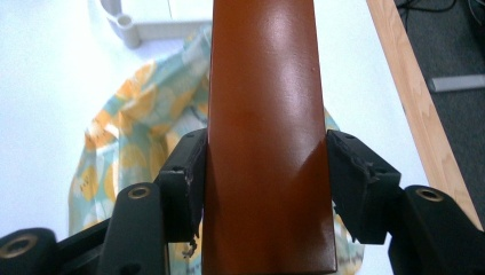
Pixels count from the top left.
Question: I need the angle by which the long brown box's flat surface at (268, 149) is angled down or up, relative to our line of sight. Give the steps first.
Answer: Normal (right, down, forward): [0.02, -0.24, -0.97]
Result: 11 deg up

